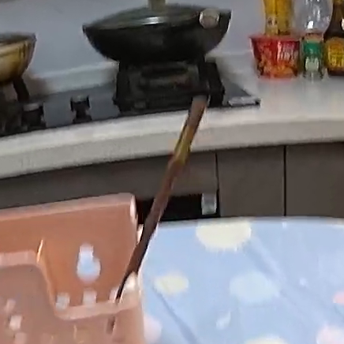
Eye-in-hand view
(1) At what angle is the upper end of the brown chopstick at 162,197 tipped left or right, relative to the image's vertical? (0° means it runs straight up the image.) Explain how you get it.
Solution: Ends: upper 203,97; lower 120,297
Result: 22° right
